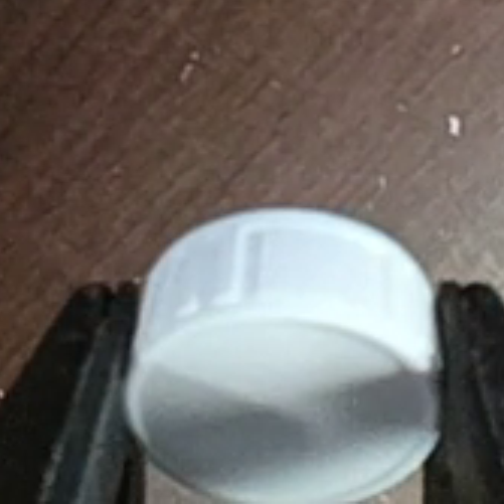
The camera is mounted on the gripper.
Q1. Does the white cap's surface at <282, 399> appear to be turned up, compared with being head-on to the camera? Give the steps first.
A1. Normal (right, down, forward): x=-0.04, y=0.64, z=-0.77
Result: No

